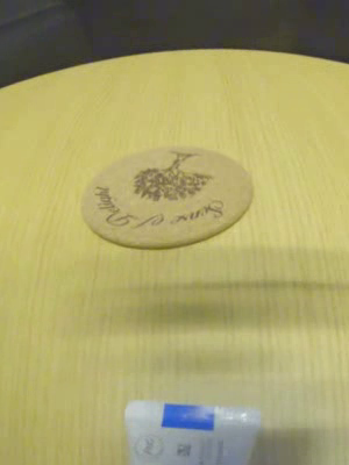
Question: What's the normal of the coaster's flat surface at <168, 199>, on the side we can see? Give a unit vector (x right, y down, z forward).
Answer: x=-0.10, y=-0.62, z=-0.78

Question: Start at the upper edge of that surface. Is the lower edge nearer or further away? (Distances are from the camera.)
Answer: Nearer.

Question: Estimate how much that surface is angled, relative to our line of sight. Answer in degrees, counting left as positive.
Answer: 9

